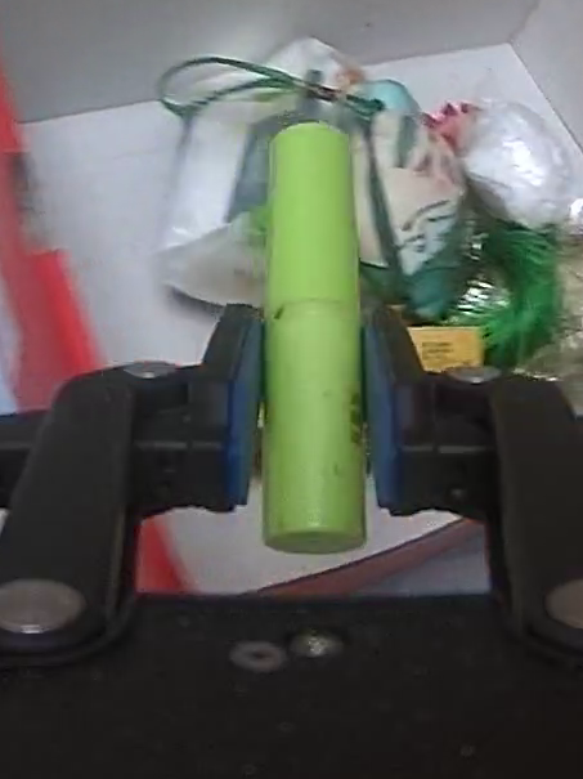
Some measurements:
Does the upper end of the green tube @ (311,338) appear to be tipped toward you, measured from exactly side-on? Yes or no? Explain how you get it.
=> Ends: upper (313,122); lower (310,553)
Axis, lower to upper (right, down, forward): [0.02, -0.87, 0.49]
Result: no
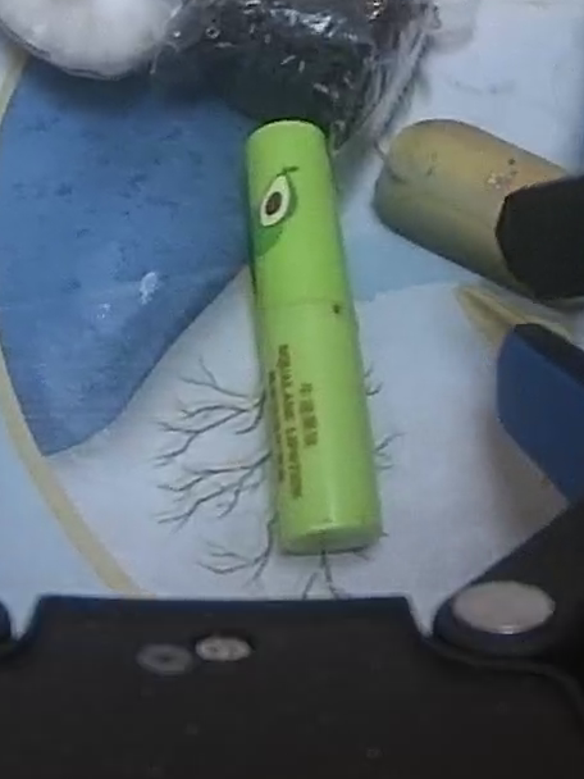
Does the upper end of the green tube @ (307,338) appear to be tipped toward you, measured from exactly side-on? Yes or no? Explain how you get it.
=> Ends: upper (280,122); lower (331,552)
Axis, lower to upper (right, down, forward): [-0.10, -0.93, 0.35]
Result: no
